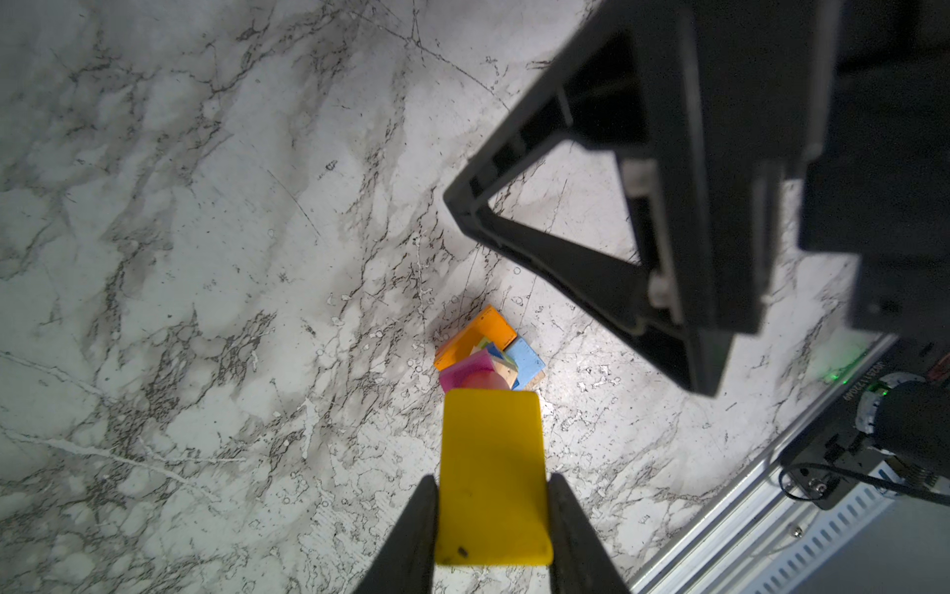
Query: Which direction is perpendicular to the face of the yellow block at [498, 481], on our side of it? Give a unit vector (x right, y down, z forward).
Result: x=-0.02, y=-0.60, z=-0.80
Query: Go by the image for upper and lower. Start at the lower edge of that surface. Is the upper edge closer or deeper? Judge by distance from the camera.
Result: deeper
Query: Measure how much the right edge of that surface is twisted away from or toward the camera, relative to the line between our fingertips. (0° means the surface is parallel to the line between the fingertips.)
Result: 0 degrees
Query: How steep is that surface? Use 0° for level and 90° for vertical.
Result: 45 degrees
